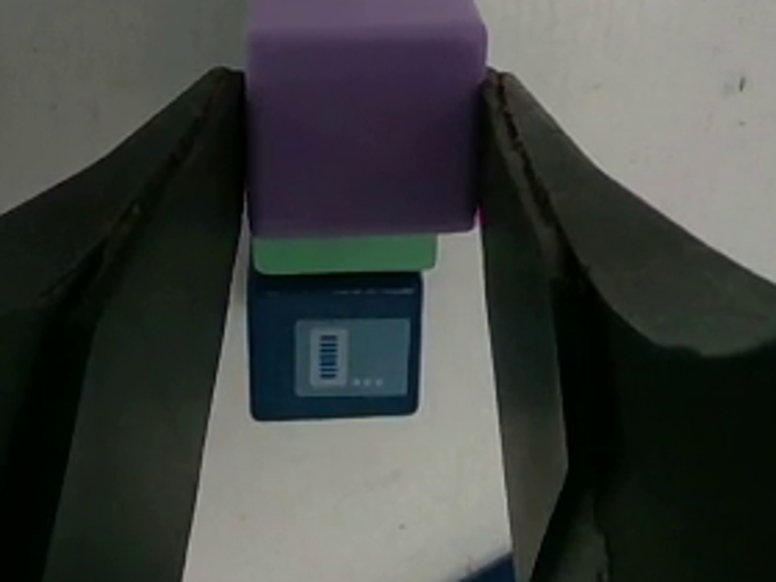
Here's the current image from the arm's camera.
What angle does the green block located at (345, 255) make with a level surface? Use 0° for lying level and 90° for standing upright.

0°

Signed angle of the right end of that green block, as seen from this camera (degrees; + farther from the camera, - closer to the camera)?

1

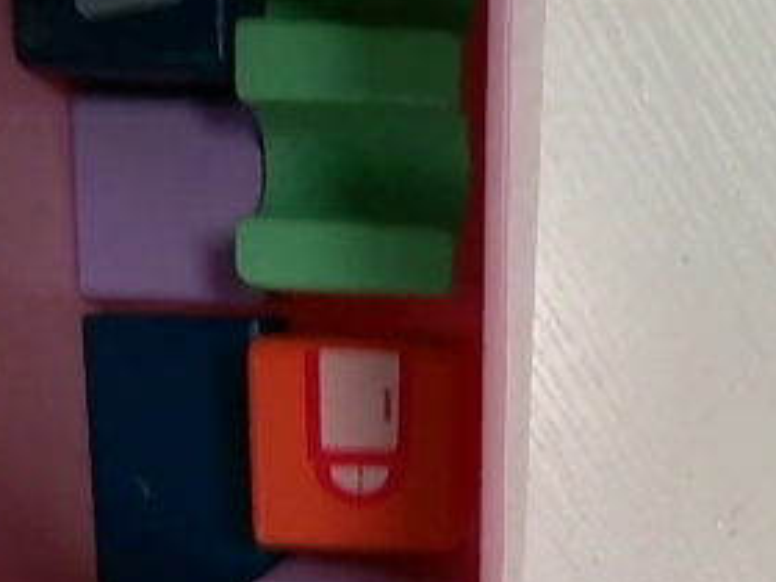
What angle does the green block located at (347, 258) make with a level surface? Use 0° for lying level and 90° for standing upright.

20°

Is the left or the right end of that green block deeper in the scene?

left

